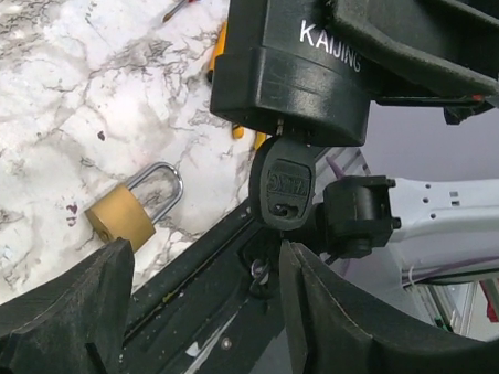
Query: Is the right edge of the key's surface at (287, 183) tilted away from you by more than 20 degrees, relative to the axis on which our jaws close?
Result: Yes.
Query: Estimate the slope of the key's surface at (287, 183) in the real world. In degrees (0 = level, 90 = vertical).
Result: 24 degrees.
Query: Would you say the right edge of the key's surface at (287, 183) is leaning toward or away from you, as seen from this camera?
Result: Away.
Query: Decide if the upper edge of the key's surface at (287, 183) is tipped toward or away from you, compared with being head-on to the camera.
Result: Toward.
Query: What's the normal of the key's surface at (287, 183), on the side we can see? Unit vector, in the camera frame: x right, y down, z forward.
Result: x=0.65, y=0.12, z=-0.75
